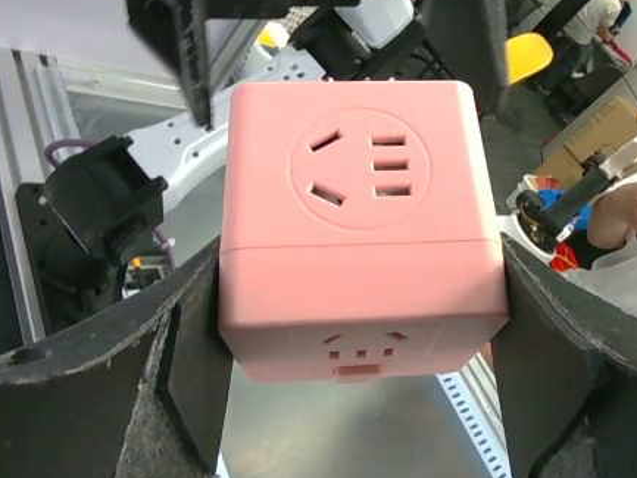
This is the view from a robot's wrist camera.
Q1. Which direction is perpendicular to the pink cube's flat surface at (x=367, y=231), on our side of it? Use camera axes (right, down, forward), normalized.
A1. [-0.01, -0.38, -0.92]

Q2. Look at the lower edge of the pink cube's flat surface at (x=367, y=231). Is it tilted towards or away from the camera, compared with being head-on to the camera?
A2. Towards the camera.

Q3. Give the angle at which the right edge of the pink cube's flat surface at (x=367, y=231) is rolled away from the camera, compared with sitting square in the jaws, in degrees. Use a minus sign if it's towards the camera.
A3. 4

